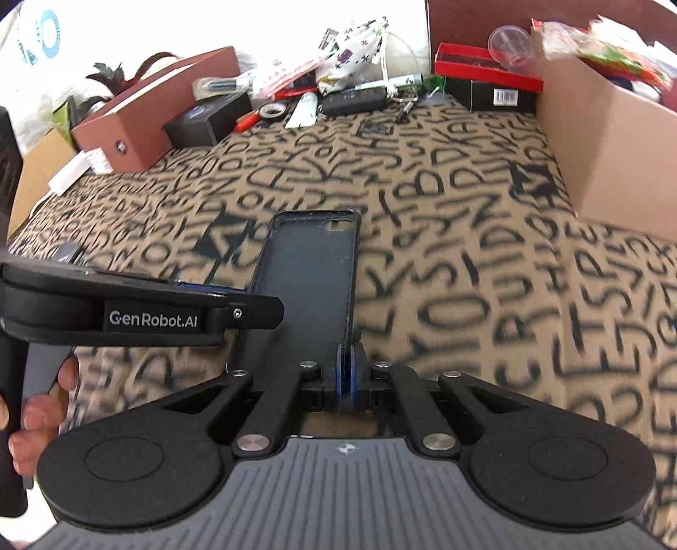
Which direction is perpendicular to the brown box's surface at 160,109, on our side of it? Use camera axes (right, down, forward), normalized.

(0.93, 0.21, -0.29)

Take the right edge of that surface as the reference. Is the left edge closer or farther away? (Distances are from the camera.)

Closer.

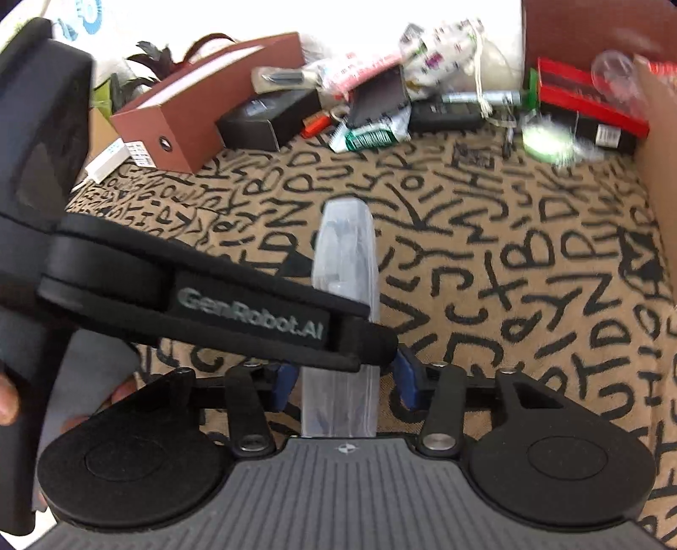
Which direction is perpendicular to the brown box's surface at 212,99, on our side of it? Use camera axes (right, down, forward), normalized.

(0.86, 0.31, -0.40)

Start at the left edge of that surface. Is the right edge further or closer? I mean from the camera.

Further.

